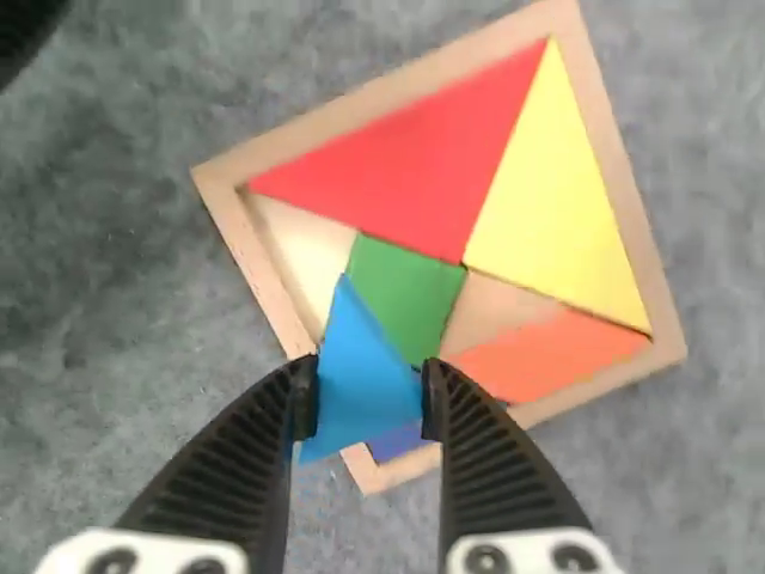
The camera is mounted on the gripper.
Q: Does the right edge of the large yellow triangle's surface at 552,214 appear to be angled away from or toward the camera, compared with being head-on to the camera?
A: Away from the camera
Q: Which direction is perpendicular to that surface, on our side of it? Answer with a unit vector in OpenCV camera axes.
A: (0.10, 0.22, -0.97)
